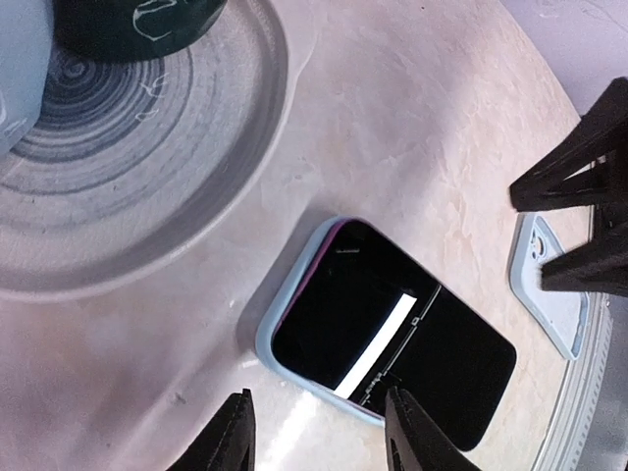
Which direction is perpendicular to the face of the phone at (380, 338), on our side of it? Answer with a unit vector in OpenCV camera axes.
(0.43, -0.15, -0.89)
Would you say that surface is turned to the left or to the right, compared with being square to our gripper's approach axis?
Right.
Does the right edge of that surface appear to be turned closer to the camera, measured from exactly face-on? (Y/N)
N
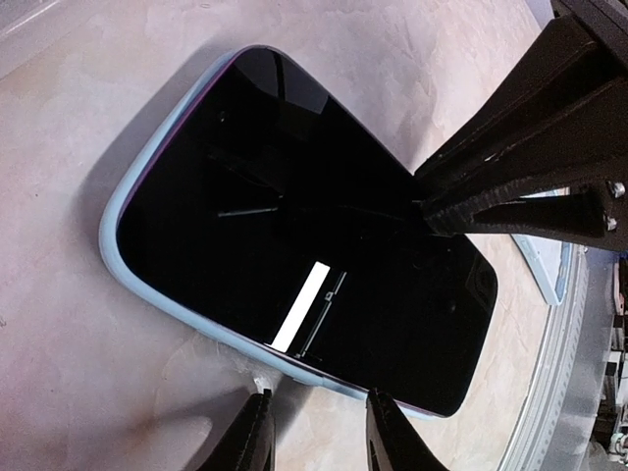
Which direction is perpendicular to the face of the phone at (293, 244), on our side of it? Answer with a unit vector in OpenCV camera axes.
(0.55, -0.05, -0.84)
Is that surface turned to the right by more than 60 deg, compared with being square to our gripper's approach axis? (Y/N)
N
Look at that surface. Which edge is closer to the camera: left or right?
Left.
